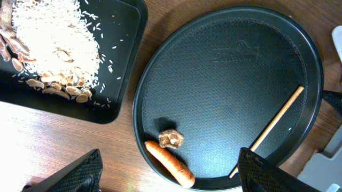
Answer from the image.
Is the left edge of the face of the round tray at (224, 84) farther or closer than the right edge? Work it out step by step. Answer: Normal (right, down, forward): (0.15, 0.32, -0.94)
Result: closer
